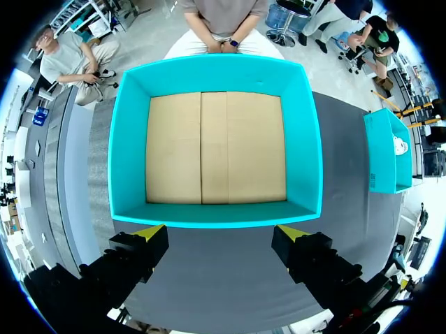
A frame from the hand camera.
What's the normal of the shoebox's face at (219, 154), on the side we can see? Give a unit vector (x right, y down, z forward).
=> (0.03, -0.03, -1.00)
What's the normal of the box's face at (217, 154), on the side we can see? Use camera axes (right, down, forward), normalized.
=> (0.03, -0.03, -1.00)
